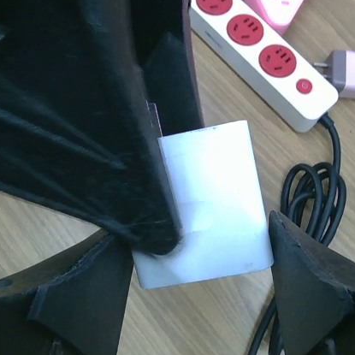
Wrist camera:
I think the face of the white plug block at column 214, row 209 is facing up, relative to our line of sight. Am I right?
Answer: no
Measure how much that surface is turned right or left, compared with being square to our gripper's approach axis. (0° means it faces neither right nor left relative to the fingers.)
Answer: left by 4°
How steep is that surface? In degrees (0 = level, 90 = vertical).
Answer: 19°
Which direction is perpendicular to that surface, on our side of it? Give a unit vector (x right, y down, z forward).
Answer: x=-0.16, y=0.10, z=-0.98
